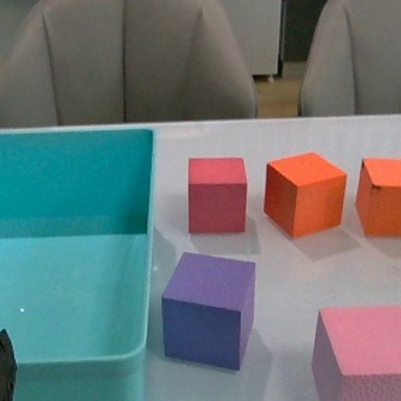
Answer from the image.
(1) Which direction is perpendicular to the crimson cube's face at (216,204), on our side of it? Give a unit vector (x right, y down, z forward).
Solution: [0.03, 0.54, -0.84]
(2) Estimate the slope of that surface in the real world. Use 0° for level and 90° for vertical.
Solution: 88 deg.
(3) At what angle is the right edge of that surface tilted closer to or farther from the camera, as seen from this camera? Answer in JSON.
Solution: {"direction": "farther", "degrees": 3}
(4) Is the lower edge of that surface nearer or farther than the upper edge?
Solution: Farther.
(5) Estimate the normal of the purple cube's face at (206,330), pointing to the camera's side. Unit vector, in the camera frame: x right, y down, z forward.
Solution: [-0.25, 0.53, -0.81]
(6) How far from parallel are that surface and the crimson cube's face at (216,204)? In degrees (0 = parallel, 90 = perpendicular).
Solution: 16 deg.
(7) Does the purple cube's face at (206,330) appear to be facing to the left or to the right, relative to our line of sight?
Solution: Left.
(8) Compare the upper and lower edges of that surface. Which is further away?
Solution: Lower.
